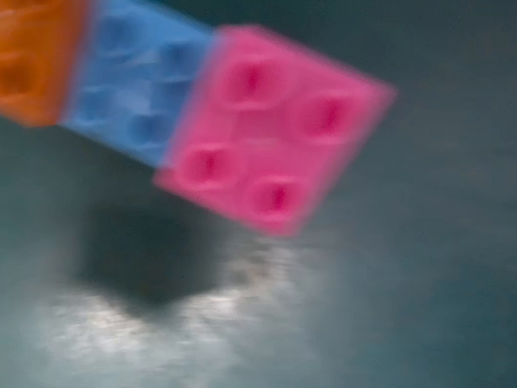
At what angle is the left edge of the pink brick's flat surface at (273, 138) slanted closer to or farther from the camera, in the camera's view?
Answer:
closer to the camera by 13°
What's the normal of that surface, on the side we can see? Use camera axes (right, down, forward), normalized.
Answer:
x=0.19, y=0.20, z=-0.96
